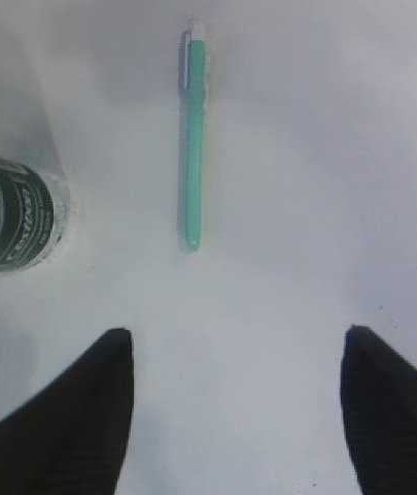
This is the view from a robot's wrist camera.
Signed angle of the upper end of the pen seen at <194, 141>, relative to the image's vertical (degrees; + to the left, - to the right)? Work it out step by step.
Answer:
Ends: upper <194, 22>; lower <193, 250>
Result: 0
